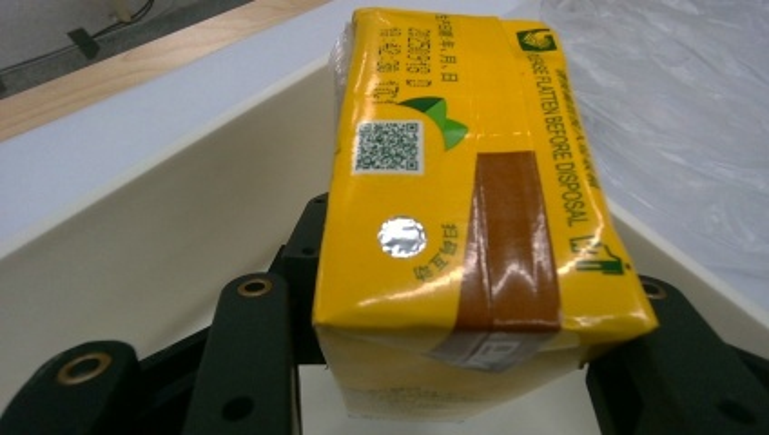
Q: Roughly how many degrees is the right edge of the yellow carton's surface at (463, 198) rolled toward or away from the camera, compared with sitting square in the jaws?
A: away by 2 deg
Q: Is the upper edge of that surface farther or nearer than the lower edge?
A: farther
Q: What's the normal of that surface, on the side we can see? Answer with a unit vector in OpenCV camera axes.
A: (0.03, -0.45, -0.89)
